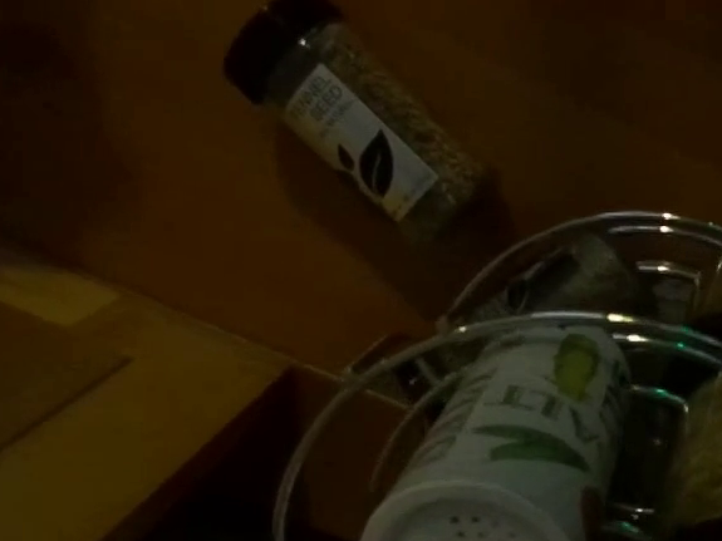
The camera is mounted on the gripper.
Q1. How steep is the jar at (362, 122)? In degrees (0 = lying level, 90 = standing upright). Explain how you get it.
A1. Ends: right (461, 212); left (250, 19)
Axis, left to right (right, down, forward): [0.75, 0.66, -0.08]
Up: [-0.38, 0.32, -0.87]
Result: 0 degrees

